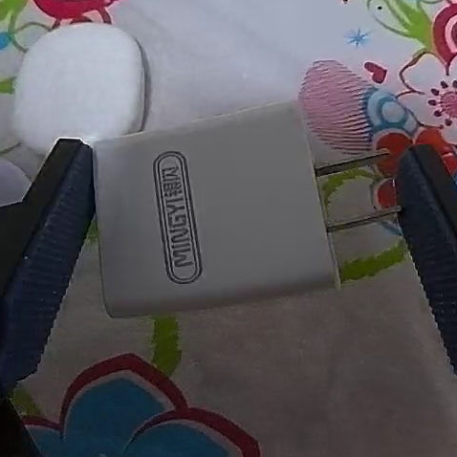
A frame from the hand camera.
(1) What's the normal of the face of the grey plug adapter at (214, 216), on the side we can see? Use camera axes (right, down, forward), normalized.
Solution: [-0.19, -0.20, -0.96]
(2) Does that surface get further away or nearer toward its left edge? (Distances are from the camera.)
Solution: Further away
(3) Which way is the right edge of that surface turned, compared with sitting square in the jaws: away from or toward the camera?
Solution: Toward
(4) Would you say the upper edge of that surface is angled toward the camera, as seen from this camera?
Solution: No
